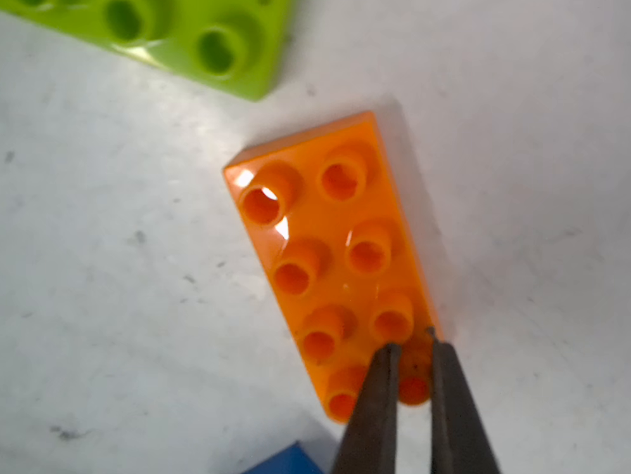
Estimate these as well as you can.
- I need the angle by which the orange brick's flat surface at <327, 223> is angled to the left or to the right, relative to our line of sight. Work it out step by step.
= Normal (right, down, forward): x=-0.19, y=0.44, z=-0.88
Result: 11° to the left
